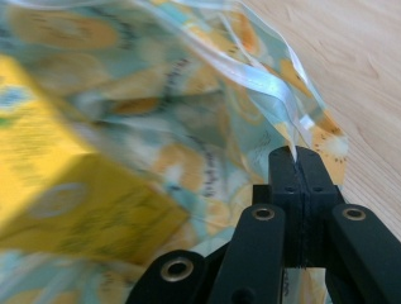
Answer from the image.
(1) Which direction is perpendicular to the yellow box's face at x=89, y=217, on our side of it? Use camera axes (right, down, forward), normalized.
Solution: (0.66, 0.58, -0.48)
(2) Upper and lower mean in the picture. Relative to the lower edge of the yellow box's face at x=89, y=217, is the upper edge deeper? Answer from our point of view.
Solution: no
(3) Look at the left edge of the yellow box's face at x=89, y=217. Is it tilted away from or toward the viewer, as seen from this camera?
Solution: toward the viewer
